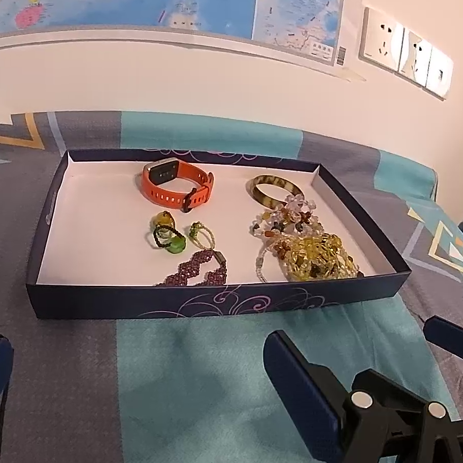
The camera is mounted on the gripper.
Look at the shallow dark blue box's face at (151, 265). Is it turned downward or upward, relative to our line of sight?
upward

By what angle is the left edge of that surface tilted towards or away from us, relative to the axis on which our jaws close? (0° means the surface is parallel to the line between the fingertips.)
1° towards us

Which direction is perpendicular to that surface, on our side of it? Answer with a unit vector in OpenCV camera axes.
(0.23, -0.77, -0.59)

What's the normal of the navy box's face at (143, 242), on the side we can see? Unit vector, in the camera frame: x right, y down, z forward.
(0.23, -0.77, -0.60)

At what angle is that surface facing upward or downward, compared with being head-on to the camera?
48° upward

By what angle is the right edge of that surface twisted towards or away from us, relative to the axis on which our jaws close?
1° away from us

